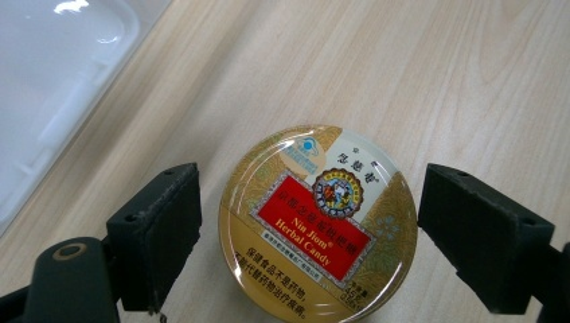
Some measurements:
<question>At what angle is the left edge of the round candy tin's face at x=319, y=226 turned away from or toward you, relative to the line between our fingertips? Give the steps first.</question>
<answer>Normal (right, down, forward): x=0.02, y=-0.24, z=-0.97
Line between the fingertips: x=1.00, y=0.00, z=0.00
Result: 1 degree toward</answer>
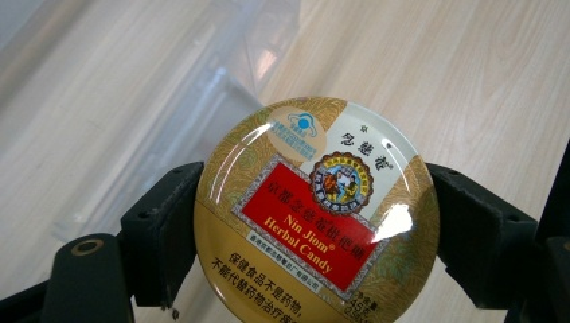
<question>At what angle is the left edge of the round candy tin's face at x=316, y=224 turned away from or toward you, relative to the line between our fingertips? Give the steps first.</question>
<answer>Normal (right, down, forward): x=-0.01, y=-0.08, z=-1.00
Line between the fingertips: x=1.00, y=0.00, z=0.00
Result: 1 degree away</answer>
